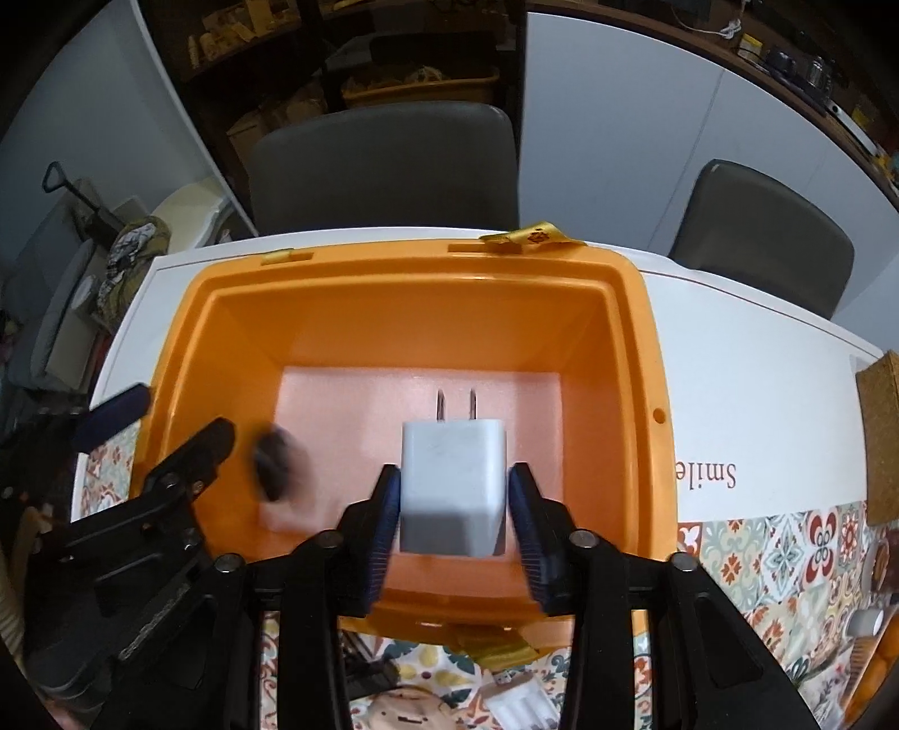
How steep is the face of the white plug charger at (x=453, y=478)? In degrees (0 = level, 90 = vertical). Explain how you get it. Normal (right, down, forward): (-0.09, -0.37, -0.92)
Up: (-0.07, -0.42, -0.90)
Result: 3 deg
